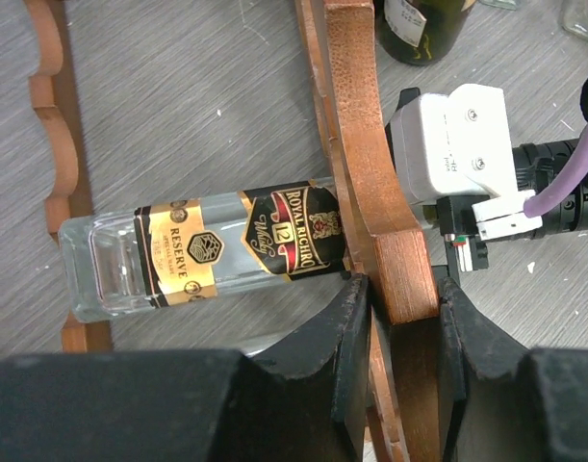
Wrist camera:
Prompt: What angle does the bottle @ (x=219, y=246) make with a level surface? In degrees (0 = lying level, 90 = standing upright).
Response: 1°

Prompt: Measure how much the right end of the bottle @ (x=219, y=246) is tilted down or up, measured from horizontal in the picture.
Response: up by 14°

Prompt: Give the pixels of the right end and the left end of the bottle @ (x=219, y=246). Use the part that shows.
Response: (x=341, y=216) and (x=65, y=286)

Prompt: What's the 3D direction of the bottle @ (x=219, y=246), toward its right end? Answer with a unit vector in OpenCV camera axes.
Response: (0.97, -0.26, -0.04)

